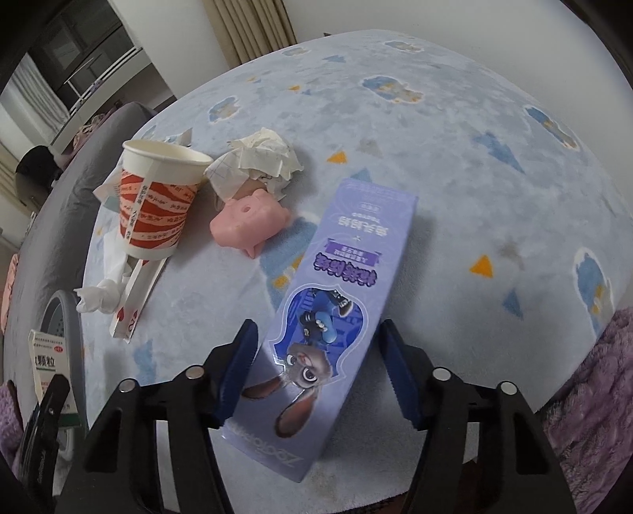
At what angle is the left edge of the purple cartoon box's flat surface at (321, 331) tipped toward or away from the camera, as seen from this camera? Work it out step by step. Normal (right, down, forward): x=-0.17, y=-0.41, z=-0.90
Result: away by 9 deg
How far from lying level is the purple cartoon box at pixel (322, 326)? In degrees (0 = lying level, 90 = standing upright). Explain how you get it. Ends: upper (379, 181); lower (259, 466)
Axis, lower to upper (right, down, forward): x=0.39, y=-0.86, z=0.32
Up: x=-0.22, y=-0.43, z=-0.88
Result: 0 deg
